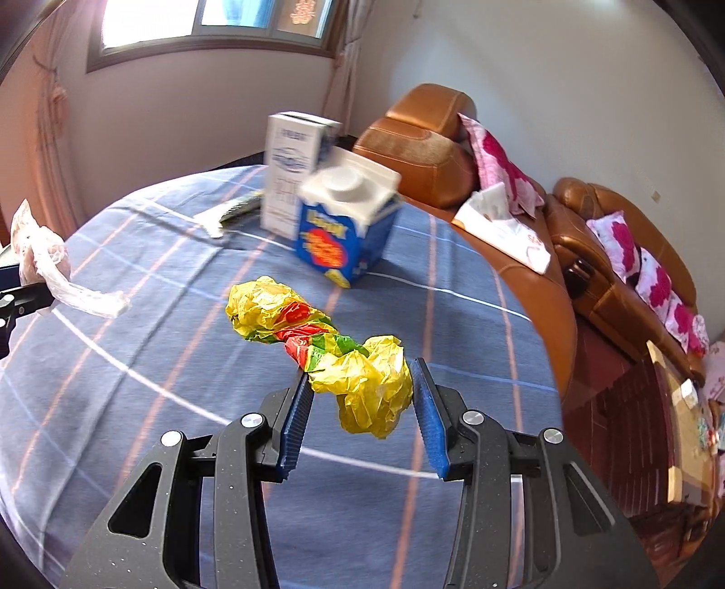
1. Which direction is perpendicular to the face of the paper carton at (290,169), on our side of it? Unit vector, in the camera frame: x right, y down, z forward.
[-0.37, 0.59, -0.72]
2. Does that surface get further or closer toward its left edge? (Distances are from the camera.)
further
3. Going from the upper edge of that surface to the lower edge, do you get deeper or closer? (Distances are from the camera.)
deeper
